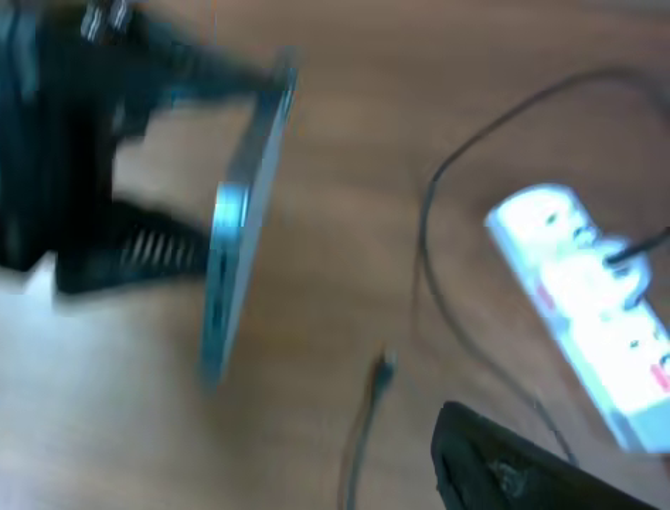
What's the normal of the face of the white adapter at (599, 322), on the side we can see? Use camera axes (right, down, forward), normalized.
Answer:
[0.19, -0.28, -0.94]
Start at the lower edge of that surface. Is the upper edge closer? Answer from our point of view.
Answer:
no
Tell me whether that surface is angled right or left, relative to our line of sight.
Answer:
right
